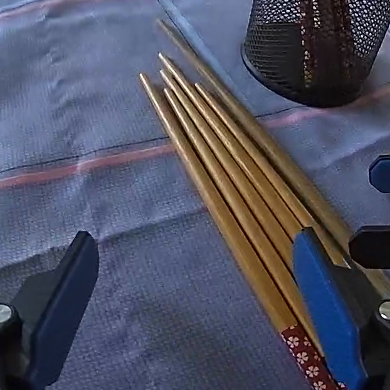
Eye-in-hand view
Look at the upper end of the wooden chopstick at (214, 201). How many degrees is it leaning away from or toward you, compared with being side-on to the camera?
Away from me by 32 deg

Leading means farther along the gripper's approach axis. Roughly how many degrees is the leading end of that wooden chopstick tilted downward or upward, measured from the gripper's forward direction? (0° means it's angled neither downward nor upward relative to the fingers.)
Upward by 33 deg

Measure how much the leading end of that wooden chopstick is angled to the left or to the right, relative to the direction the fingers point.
To the left by 28 deg

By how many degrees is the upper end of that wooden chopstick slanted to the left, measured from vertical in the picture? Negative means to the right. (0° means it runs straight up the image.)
29

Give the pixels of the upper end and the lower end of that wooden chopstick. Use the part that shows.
(142, 72) and (286, 328)

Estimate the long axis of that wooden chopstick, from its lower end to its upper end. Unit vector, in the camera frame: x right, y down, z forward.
(-0.41, -0.77, 0.50)

